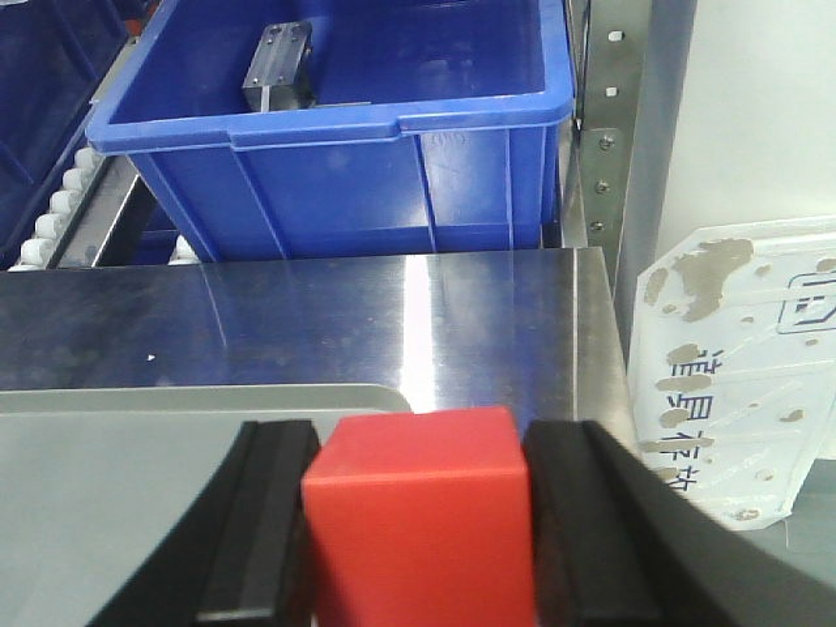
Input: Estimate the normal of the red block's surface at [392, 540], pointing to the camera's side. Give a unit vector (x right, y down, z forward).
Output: [0.04, 0.32, -0.95]
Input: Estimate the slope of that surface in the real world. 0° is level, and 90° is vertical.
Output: 65°
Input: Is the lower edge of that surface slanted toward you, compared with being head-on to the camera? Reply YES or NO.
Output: NO
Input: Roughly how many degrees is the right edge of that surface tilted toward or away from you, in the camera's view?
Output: 0°
